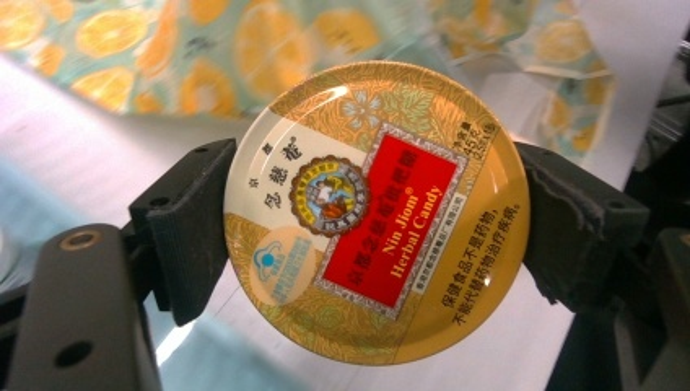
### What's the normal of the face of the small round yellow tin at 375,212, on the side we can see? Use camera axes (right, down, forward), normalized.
[-0.05, 0.05, -1.00]

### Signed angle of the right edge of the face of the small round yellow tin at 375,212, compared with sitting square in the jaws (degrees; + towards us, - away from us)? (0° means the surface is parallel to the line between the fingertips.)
3

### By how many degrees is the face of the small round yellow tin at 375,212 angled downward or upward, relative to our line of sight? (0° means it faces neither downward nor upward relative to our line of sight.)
6° down

